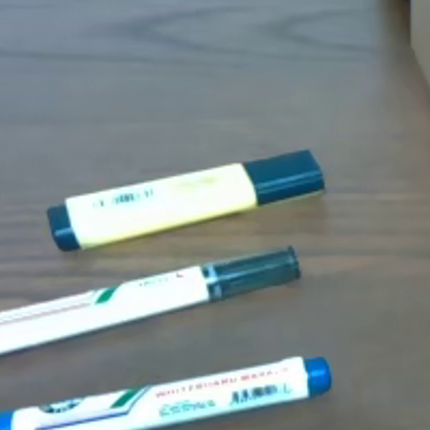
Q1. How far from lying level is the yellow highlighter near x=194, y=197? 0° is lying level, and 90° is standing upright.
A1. 2°

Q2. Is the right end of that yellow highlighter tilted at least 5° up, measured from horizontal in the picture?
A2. yep

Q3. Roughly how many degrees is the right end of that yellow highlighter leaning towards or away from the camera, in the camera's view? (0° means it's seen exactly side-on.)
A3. away by 4°

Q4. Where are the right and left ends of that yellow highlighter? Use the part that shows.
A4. x=320, y=167 and x=50, y=230

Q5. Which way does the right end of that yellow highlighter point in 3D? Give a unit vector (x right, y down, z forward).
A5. x=0.96, y=-0.28, z=0.08

